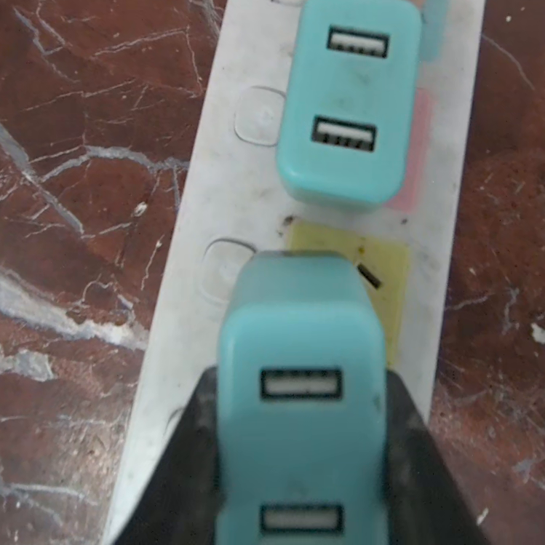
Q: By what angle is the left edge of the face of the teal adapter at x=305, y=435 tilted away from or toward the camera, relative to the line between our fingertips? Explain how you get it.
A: Normal (right, down, forward): (-0.05, 0.18, -0.98)
Line between the fingertips: (1.00, 0.00, -0.03)
Result: Away from the camera by 1°.
